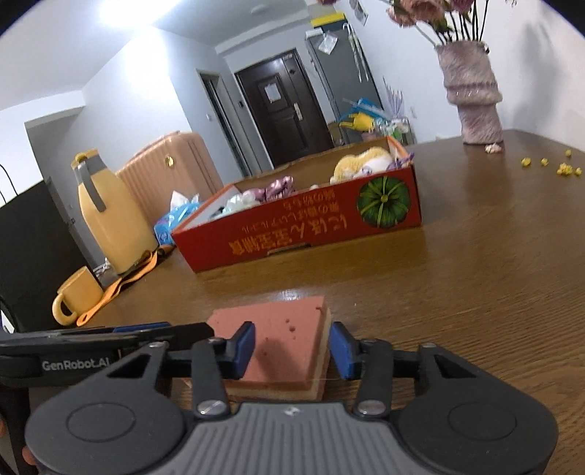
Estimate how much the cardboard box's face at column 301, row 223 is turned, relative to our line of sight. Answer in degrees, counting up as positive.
-29
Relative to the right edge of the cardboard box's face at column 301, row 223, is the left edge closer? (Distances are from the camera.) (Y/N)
N
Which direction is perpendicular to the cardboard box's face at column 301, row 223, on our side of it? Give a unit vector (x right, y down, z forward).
x=-0.21, y=0.52, z=-0.83
